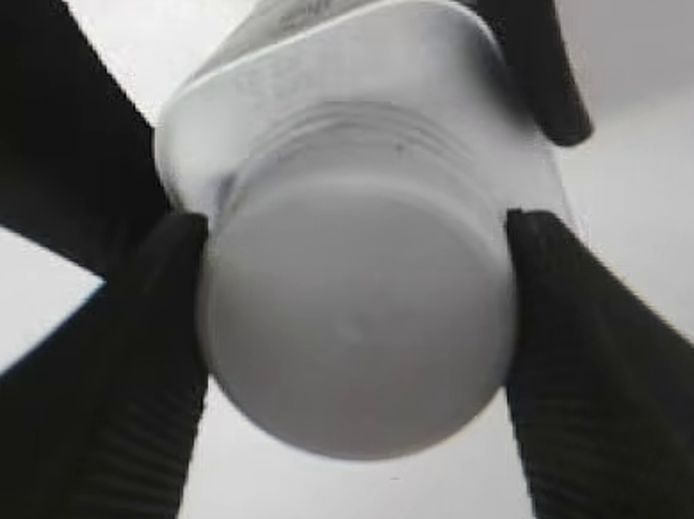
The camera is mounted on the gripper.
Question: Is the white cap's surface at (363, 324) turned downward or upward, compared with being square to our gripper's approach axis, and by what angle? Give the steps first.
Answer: Normal (right, down, forward): [-0.13, 0.46, -0.88]
Fingers: [-0.01, -0.57, 0.82]
Result: 8 deg upward

